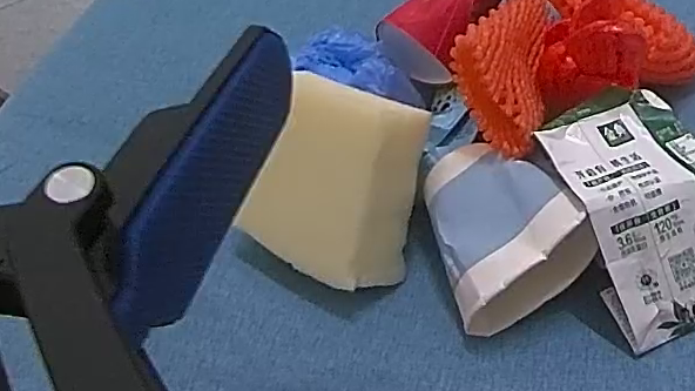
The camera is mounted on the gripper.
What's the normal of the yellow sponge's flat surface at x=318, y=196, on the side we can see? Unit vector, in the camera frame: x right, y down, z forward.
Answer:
(-0.55, 0.12, -0.83)
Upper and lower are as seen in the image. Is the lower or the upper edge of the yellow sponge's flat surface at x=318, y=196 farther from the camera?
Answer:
Lower
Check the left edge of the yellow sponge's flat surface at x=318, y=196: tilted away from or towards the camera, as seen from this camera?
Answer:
Away
